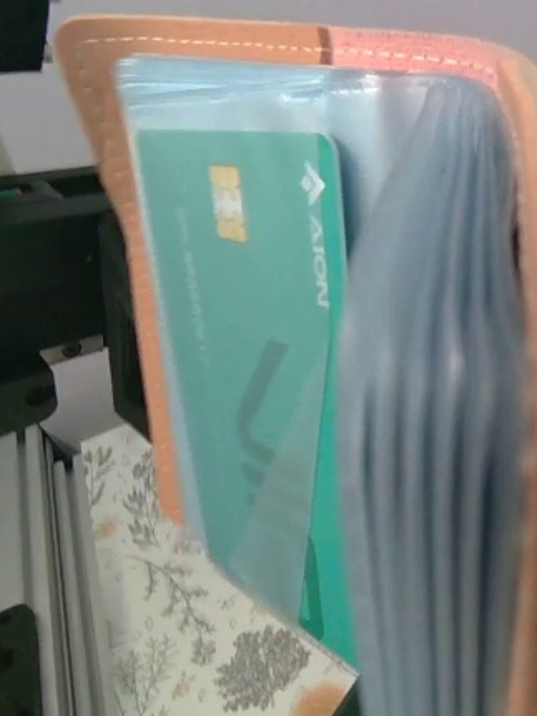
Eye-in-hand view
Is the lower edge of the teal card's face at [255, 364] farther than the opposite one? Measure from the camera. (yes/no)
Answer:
yes
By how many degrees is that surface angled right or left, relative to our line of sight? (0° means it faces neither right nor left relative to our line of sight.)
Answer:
left by 56°
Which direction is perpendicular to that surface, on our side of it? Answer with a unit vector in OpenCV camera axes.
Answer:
(-0.79, 0.23, -0.57)
